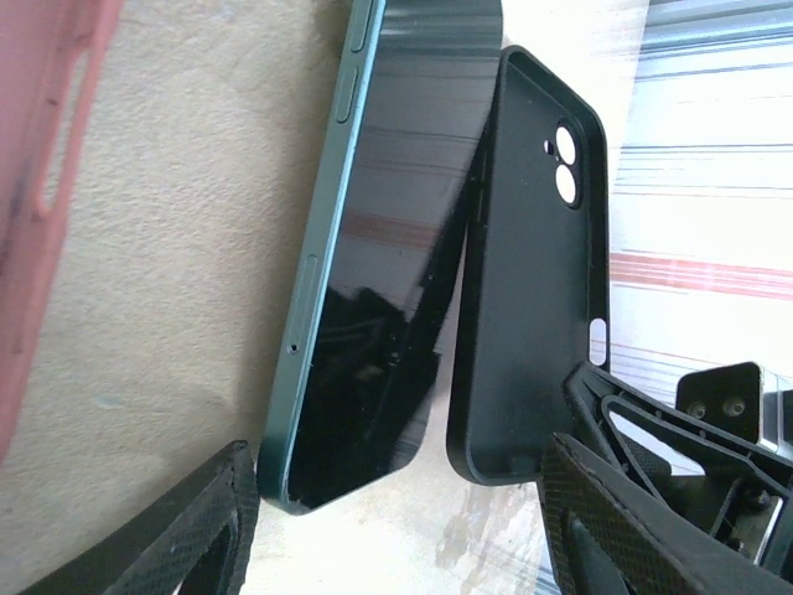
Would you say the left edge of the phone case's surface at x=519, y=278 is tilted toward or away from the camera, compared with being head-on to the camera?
Toward
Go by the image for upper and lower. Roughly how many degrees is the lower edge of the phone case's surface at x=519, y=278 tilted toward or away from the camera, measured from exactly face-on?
2 degrees toward
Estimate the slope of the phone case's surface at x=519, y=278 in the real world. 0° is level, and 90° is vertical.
12 degrees
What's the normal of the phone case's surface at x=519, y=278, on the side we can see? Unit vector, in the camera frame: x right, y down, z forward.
(0.76, 0.01, -0.65)
